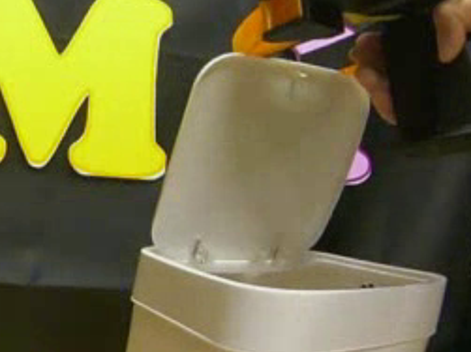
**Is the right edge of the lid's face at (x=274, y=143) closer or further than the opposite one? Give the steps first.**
Normal (right, down, forward): (0.29, 0.36, -0.89)
Result: further

